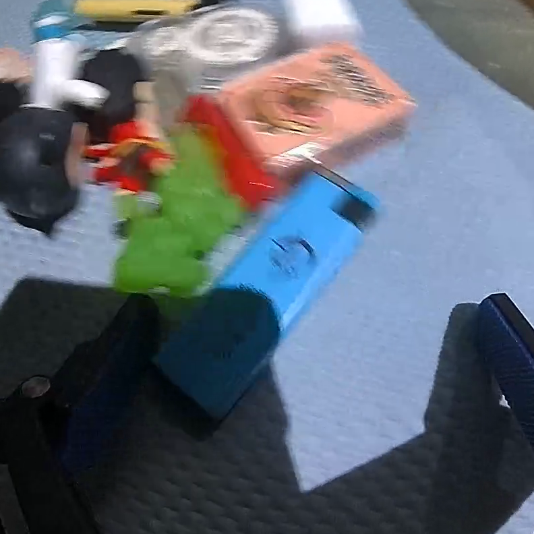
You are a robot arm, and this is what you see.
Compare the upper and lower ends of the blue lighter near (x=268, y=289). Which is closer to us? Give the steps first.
Ends: lower (x=183, y=396); upper (x=351, y=180)
Axis, upper to lower (right, down, forward): (-0.60, 0.77, -0.22)
Result: Lower.
